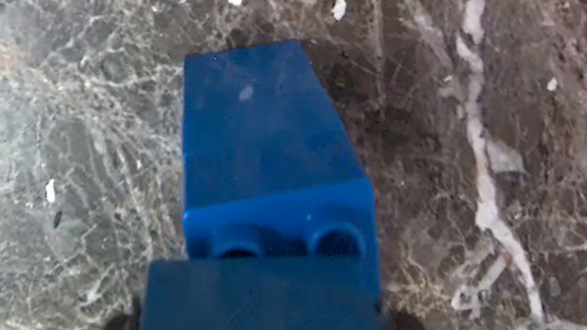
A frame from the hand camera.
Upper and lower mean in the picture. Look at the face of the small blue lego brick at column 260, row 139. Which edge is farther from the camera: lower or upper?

the upper edge

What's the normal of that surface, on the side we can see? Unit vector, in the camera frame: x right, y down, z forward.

[-0.11, -0.88, -0.46]

